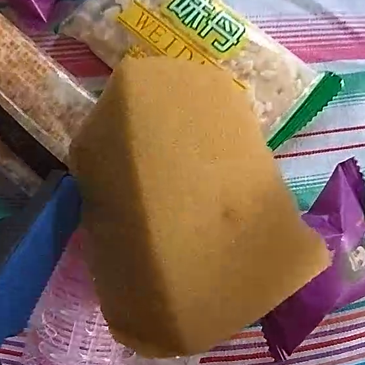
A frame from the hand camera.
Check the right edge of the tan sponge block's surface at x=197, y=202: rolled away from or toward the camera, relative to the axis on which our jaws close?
away

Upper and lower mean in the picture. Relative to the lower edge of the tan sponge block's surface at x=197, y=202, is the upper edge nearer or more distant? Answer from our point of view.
more distant

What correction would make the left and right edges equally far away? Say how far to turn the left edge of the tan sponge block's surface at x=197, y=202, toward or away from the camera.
turn it 19 degrees away from the camera

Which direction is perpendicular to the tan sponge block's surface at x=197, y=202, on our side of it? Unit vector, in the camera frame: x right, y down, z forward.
(0.28, -0.32, -0.90)

